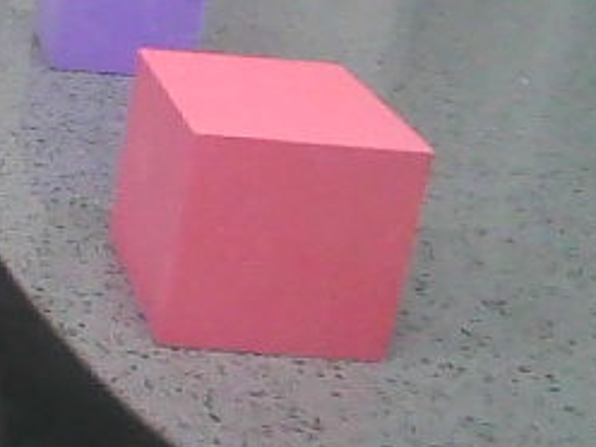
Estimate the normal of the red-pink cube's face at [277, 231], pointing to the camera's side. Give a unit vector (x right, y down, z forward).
(0.29, 0.47, -0.83)

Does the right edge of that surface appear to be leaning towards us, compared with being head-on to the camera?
No

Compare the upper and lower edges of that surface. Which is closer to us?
Upper

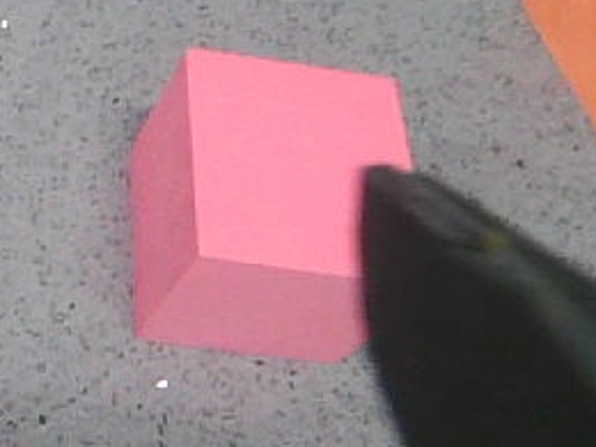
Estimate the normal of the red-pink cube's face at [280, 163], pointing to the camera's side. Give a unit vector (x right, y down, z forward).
(0.37, -0.42, -0.83)

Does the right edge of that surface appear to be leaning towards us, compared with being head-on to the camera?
No

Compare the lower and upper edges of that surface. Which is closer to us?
Lower

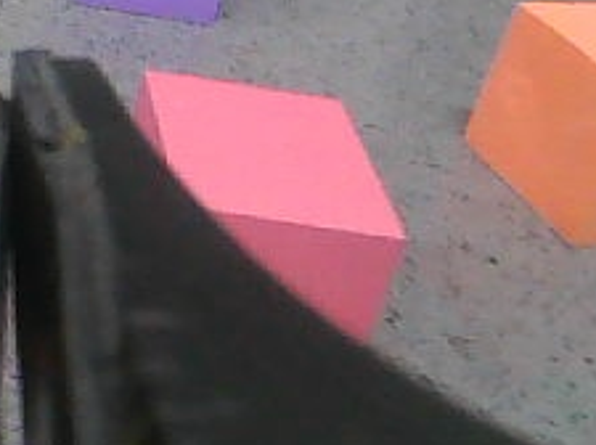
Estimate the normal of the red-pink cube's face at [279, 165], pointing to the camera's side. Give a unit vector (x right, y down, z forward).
(0.30, -0.77, -0.57)

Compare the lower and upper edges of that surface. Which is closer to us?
Lower

